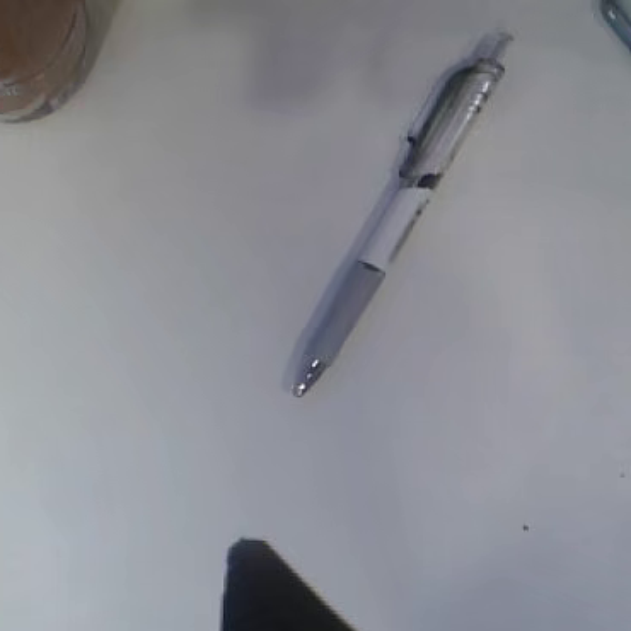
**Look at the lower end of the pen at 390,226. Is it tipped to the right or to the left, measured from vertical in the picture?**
left

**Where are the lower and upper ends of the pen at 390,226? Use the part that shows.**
297,396 and 496,30

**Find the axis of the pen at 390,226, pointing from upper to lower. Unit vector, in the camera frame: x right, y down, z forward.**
[-0.45, 0.89, -0.07]

